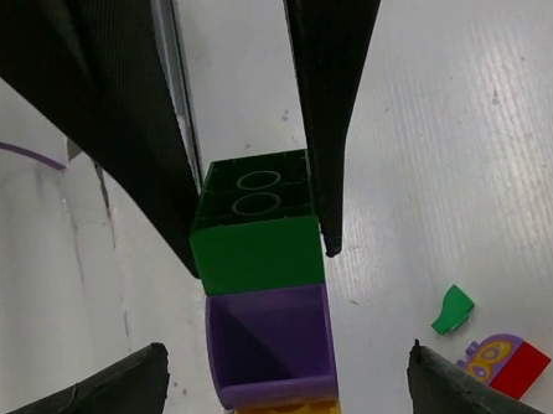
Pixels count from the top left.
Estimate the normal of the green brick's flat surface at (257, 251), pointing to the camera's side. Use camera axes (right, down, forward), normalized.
[0.00, 0.41, -0.91]
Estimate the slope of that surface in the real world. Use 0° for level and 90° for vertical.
44 deg.
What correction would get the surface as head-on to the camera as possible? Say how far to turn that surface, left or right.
Turn it right by 2 deg.
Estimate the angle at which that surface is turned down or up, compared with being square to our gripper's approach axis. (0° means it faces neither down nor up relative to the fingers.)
Up by 16 deg.
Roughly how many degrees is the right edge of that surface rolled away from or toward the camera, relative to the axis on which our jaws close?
Away by 3 deg.
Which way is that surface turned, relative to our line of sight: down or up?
Down.
